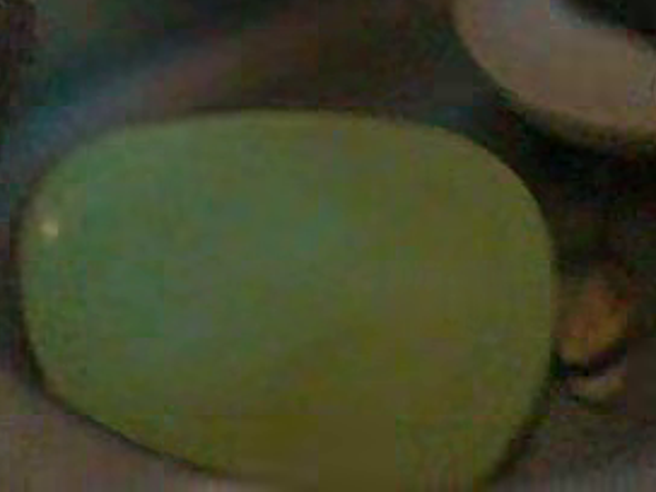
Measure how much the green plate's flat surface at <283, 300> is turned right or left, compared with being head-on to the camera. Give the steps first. Normal (right, down, forward): x=0.03, y=-0.64, z=-0.76
Result: 0°.
